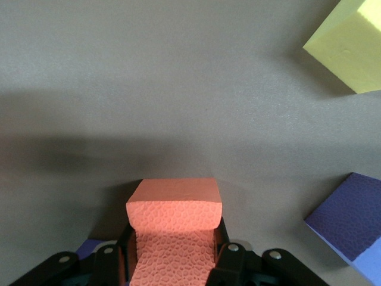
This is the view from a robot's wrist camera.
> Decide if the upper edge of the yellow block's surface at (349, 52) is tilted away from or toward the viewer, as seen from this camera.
toward
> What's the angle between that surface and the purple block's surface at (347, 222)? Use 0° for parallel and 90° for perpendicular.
85 degrees
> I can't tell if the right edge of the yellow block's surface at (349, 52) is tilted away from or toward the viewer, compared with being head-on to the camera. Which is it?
toward
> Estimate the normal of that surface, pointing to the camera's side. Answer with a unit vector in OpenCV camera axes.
[-0.63, 0.78, 0.08]
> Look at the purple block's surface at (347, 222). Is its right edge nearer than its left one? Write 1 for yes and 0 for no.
1
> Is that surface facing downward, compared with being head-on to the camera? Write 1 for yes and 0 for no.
0
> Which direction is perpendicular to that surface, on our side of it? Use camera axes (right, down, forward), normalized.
[-0.73, -0.68, -0.07]
